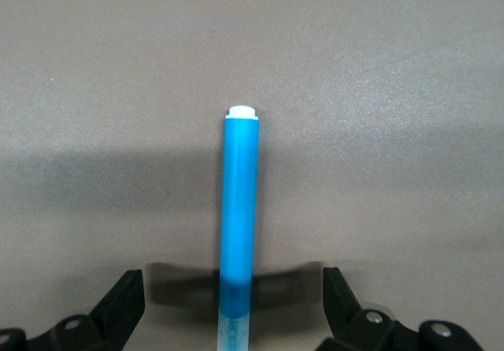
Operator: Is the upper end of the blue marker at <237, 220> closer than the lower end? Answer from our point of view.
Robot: Yep
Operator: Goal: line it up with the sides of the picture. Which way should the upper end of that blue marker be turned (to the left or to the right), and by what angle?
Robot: Turn it 2 degrees left
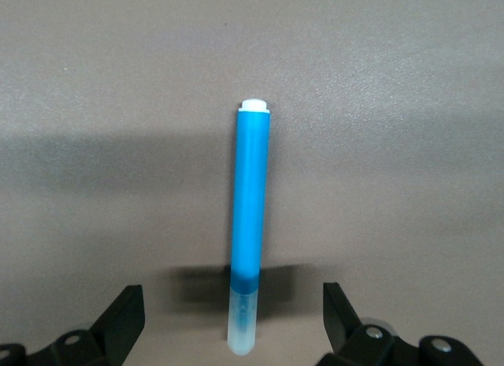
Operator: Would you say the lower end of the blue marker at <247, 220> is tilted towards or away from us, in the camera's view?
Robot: Away
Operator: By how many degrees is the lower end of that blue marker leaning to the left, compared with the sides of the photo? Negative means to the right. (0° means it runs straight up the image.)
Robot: 3
